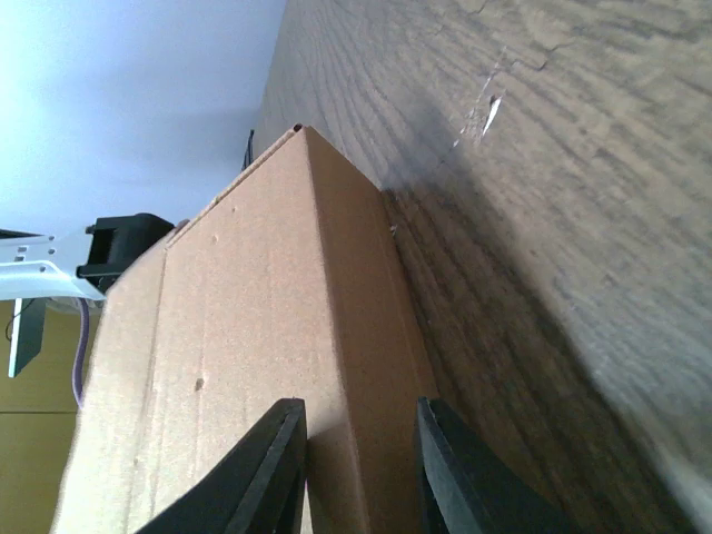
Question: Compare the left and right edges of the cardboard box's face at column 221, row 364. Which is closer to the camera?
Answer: Right

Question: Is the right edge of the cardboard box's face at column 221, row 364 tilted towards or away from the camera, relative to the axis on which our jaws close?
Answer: Towards

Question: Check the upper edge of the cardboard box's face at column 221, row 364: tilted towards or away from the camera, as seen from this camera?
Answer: Away

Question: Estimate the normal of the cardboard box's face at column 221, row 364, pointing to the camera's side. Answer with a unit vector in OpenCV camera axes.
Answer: x=-0.65, y=-0.39, z=-0.65

